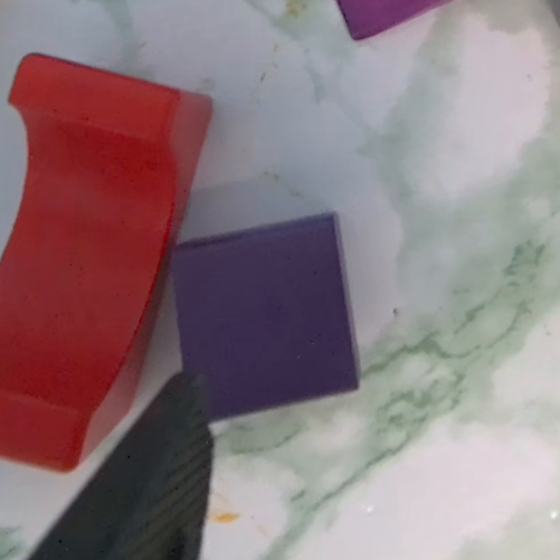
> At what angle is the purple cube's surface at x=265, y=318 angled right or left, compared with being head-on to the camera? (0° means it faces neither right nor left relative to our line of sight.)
Left by 6°.
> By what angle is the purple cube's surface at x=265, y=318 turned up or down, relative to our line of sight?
Down by 10°.
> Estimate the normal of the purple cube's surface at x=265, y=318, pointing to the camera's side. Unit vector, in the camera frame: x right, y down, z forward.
[-0.08, 0.14, -0.99]
